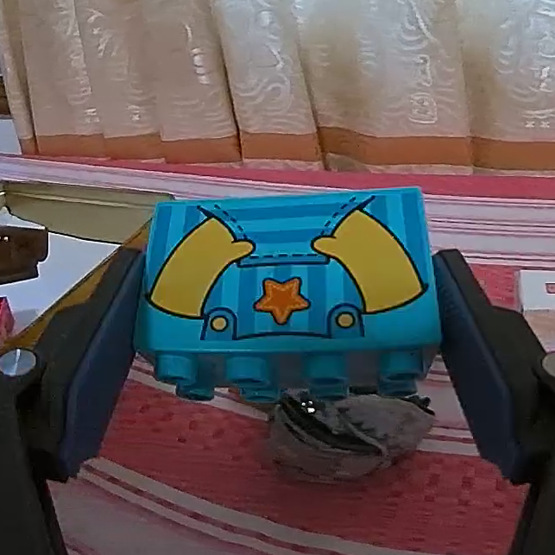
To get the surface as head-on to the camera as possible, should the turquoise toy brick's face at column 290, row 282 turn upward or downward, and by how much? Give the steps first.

Normal (right, down, forward): [-0.13, -0.43, -0.89]
Result: Turn it 25 degrees downward

